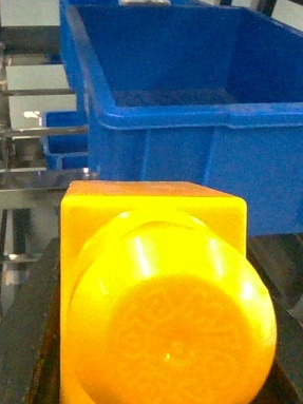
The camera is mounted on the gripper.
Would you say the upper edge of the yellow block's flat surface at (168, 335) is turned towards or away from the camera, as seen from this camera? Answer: towards the camera
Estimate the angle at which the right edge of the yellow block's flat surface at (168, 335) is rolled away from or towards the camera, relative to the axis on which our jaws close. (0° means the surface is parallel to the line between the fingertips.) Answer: 0 degrees
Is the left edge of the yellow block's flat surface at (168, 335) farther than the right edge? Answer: no
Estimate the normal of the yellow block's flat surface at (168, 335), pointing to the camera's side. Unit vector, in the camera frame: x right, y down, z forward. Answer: [0.12, 0.18, -0.98]
